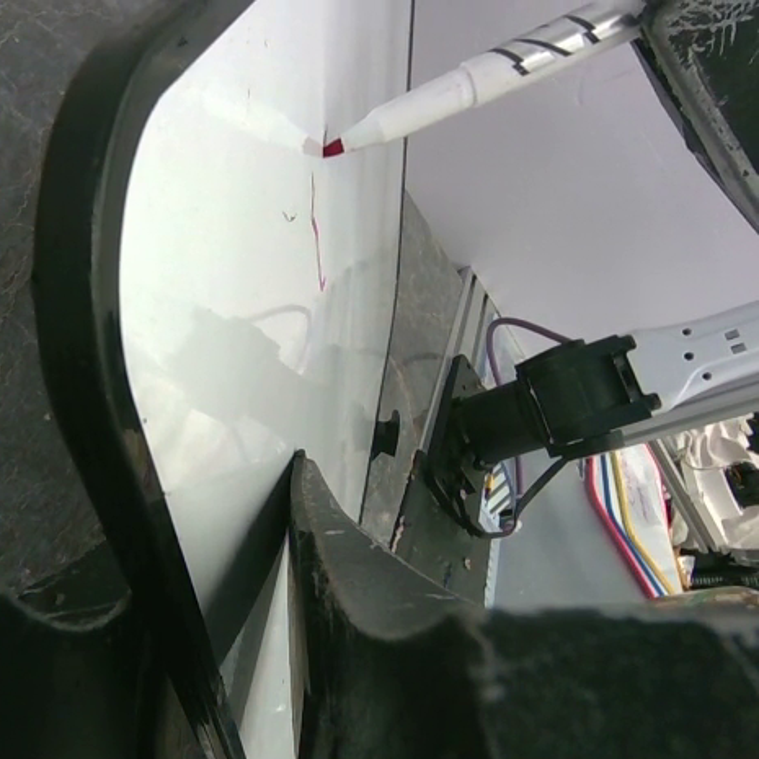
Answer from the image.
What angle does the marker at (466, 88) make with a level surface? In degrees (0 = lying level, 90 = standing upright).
66 degrees
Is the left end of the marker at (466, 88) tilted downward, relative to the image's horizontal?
Yes
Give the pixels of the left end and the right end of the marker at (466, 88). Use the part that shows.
(322, 151) and (643, 8)
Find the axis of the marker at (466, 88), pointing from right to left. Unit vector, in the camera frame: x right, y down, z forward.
(-0.94, 0.34, 0.04)
